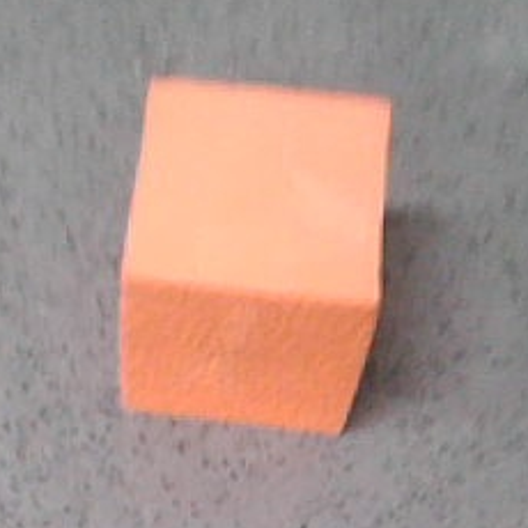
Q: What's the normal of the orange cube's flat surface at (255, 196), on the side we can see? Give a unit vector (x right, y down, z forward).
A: (0.10, -0.64, -0.76)
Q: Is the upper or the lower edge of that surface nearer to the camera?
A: The lower edge
